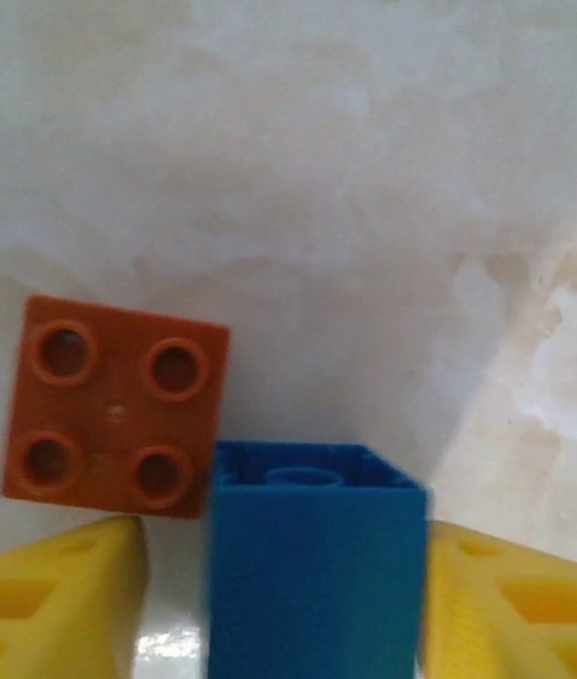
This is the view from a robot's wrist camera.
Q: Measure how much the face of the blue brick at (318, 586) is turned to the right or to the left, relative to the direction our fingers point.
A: right by 11°
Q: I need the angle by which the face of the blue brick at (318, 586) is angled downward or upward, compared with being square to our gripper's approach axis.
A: up by 27°
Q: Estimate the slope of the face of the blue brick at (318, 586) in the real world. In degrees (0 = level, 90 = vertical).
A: 3°
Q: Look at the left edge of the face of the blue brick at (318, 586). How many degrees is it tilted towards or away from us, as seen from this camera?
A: towards by 15°
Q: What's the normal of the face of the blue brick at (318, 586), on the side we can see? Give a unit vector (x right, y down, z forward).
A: (0.19, -0.02, -0.98)
